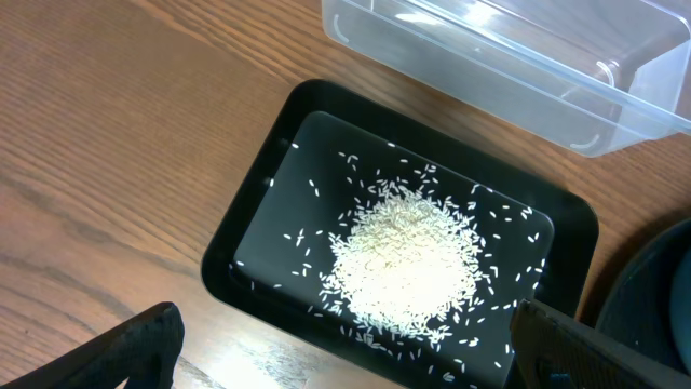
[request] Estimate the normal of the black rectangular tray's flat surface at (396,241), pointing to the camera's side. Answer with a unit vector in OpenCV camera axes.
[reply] x=0.06, y=-0.18, z=-0.98
